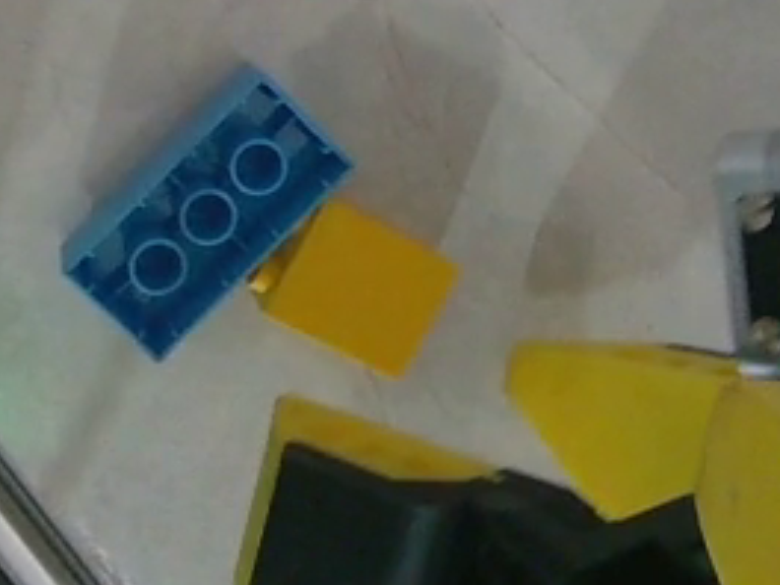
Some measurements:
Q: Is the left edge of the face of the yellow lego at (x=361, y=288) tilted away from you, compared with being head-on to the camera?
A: no
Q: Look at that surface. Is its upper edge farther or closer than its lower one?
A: closer
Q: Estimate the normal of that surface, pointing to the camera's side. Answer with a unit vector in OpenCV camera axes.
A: x=0.29, y=0.33, z=-0.90
